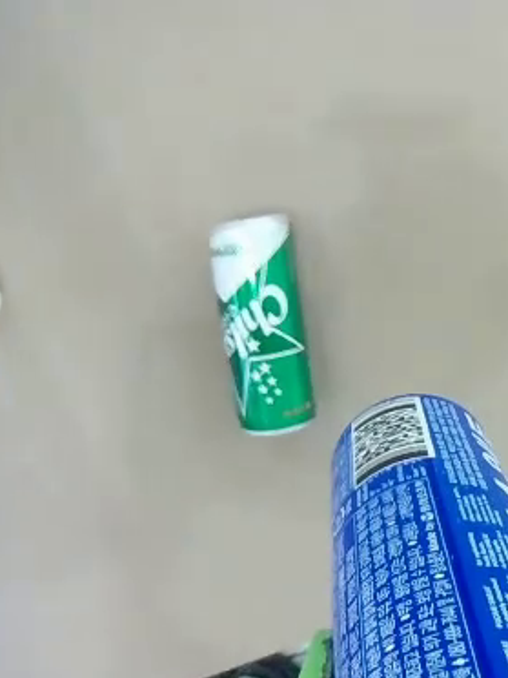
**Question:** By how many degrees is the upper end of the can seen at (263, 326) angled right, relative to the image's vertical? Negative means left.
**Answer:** -9

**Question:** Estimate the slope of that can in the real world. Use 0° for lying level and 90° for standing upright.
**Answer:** 2°.

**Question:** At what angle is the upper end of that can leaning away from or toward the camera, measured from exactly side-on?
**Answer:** Toward by 8°.

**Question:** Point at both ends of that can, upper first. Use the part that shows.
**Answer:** (247, 218) and (281, 433)

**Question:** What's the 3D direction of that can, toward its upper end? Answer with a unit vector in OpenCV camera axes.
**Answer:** x=-0.17, y=-0.97, z=-0.15

